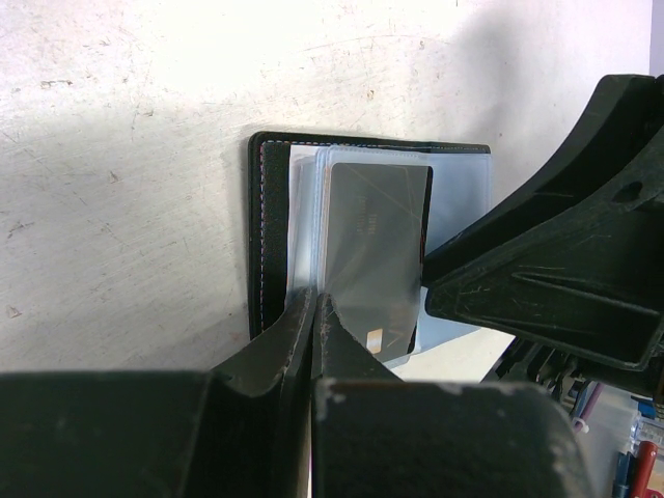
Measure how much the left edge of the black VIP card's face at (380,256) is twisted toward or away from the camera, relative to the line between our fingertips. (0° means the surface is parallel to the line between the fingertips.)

38° toward

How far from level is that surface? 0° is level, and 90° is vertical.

7°

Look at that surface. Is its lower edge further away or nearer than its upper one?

Further away

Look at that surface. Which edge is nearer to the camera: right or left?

Left

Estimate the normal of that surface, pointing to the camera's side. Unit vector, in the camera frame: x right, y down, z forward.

[0.61, 0.21, -0.76]

